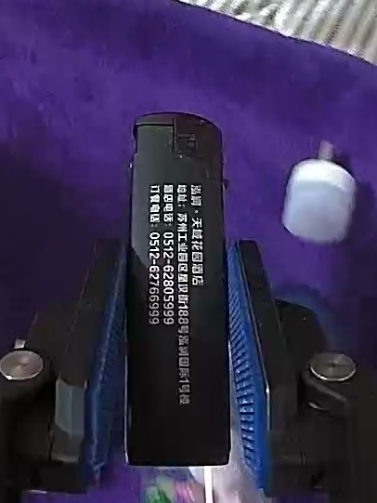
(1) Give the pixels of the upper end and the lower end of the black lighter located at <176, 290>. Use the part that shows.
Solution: <179, 113> and <173, 466>
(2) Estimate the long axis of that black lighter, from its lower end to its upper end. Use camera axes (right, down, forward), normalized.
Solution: [0.01, -0.97, 0.23]
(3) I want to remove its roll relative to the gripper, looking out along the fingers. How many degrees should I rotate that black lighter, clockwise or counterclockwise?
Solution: Turn it counterclockwise by 1°
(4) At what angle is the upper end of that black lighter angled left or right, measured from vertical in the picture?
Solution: Right by 1°
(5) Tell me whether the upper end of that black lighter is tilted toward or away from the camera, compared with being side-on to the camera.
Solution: Away
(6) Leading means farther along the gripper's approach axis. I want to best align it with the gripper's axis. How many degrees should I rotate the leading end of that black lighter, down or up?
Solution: Turn it down by 48°
